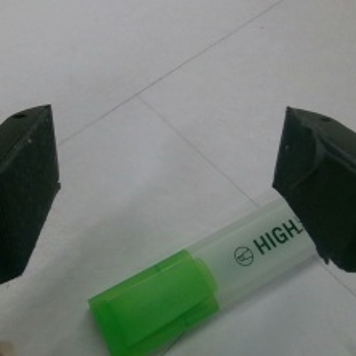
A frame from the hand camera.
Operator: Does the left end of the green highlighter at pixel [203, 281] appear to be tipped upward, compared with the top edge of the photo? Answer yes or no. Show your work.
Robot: Ends: left [104, 339]; right [300, 223]
Result: no
